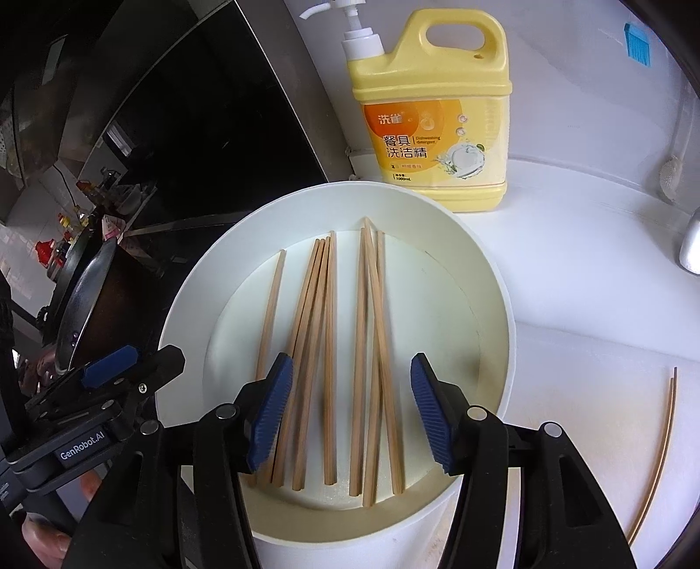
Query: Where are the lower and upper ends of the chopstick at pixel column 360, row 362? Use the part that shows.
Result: column 355, row 496 and column 363, row 227
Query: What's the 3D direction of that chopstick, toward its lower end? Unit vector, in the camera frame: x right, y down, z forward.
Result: (-0.04, 0.86, -0.51)
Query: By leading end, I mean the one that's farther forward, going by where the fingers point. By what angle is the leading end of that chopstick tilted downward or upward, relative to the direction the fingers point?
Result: upward by 47°
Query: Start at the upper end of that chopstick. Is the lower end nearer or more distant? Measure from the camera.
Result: nearer
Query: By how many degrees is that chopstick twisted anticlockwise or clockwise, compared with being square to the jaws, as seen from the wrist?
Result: clockwise by 3°
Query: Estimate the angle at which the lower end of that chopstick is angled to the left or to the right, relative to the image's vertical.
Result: to the left by 2°
